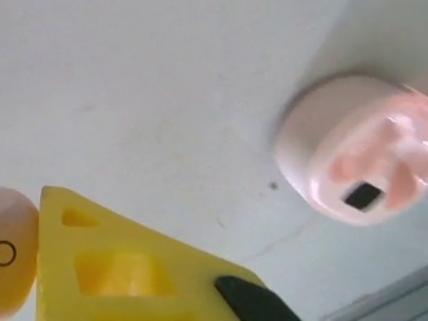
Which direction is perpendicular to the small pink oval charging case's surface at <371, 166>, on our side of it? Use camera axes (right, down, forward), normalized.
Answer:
x=0.55, y=0.61, z=-0.57
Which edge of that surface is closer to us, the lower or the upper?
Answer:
the upper edge
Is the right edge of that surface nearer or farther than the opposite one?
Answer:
farther
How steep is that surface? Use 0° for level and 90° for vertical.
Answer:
2 degrees
